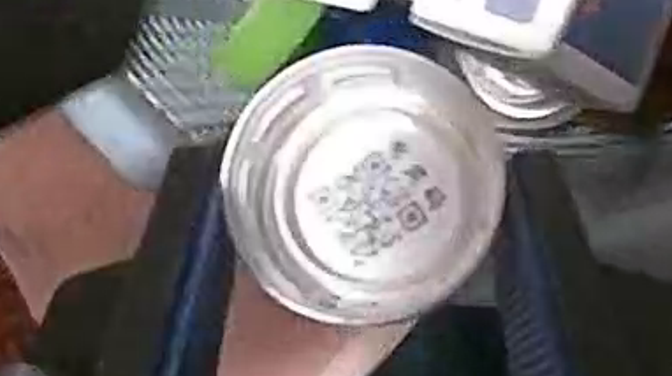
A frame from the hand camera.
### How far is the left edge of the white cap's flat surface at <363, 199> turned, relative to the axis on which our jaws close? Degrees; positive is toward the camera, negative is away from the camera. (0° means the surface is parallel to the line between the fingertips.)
-3

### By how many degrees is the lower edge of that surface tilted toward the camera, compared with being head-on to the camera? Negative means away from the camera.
-3

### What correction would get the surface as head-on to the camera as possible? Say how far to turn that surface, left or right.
Turn it right by 2°.

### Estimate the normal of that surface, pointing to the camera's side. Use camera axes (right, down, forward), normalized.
[-0.06, 0.04, -1.00]

